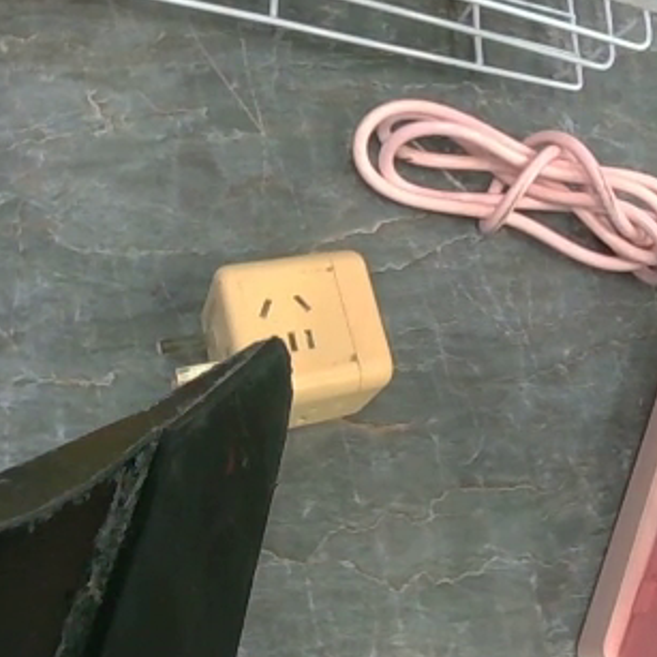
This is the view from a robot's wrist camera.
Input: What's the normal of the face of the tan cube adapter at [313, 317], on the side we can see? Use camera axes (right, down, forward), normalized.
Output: x=0.22, y=-0.33, z=-0.92
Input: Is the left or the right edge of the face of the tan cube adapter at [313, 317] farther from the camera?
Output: the right edge
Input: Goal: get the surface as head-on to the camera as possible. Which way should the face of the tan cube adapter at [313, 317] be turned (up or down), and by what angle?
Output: turn it down by 21 degrees
